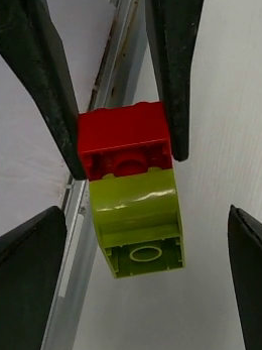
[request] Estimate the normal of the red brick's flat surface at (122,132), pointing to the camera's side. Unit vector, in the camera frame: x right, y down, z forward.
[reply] x=-0.15, y=-0.56, z=-0.81
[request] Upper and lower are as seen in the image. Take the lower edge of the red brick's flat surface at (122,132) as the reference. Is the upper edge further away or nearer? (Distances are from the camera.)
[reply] Further away.
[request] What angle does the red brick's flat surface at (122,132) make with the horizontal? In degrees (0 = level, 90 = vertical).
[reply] 28°.
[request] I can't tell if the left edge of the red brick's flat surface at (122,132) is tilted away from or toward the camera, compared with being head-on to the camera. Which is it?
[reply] Away.
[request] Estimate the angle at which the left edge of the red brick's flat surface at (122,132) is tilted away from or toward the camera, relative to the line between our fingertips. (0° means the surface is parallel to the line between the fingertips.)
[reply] Away by 5°.
